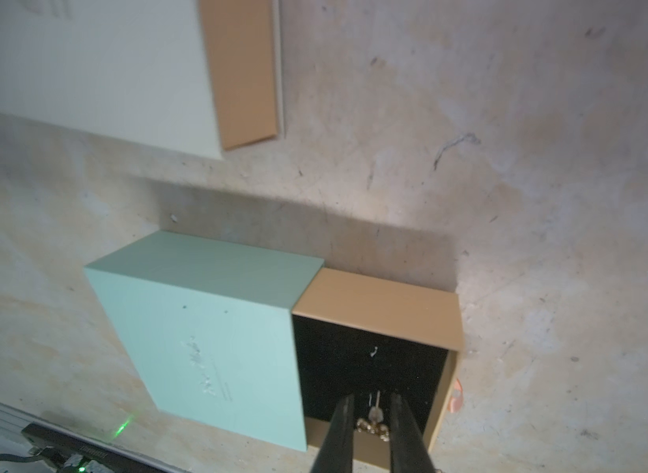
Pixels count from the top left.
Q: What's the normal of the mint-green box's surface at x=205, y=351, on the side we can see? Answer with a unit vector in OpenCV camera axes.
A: x=-0.35, y=0.41, z=-0.84
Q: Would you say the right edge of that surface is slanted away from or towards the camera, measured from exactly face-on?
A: Towards.
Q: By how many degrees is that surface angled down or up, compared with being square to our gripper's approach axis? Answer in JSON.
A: {"direction": "down", "degrees": 1}
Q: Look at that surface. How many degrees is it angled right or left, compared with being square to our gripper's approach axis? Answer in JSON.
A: {"direction": "left", "degrees": 11}
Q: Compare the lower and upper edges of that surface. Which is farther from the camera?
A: The lower edge.
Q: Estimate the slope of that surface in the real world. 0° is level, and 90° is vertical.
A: 2°.
